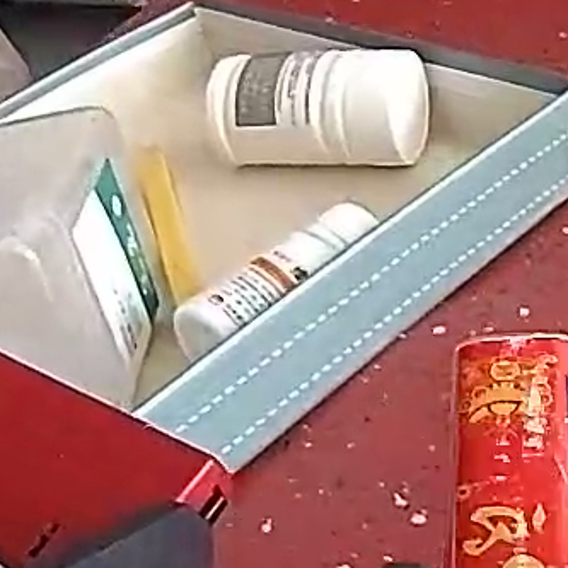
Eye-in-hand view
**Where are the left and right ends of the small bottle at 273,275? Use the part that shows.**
178,343 and 369,207

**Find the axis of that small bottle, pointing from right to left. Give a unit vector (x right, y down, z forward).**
(-0.73, 0.52, -0.44)

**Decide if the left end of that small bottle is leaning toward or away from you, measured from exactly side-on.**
toward

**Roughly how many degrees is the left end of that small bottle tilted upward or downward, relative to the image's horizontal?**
35 degrees down

